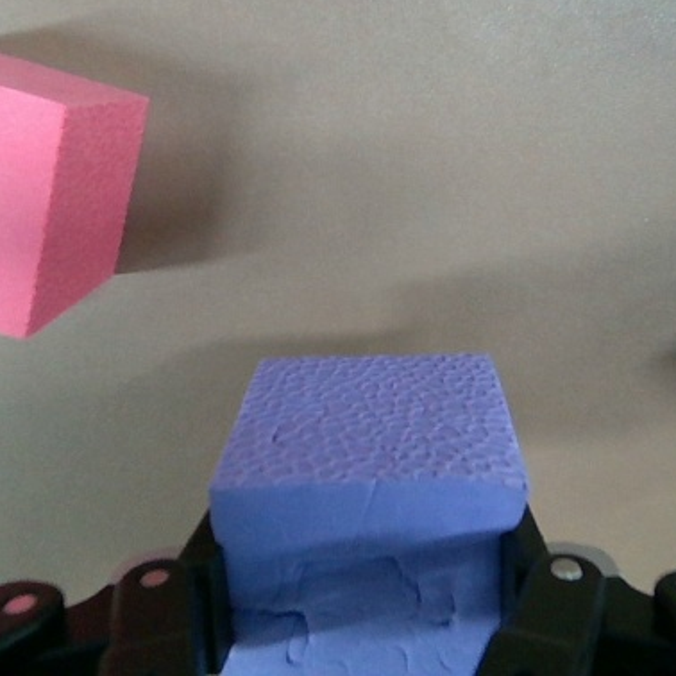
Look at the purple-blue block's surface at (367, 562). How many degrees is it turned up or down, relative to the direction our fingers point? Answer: down by 1 degree
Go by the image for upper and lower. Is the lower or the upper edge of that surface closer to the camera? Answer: upper
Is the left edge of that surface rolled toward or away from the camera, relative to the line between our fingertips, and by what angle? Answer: toward by 4 degrees
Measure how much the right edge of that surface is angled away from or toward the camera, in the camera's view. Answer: 0 degrees
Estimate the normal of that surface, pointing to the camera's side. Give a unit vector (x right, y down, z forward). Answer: (-0.04, 0.26, -0.96)
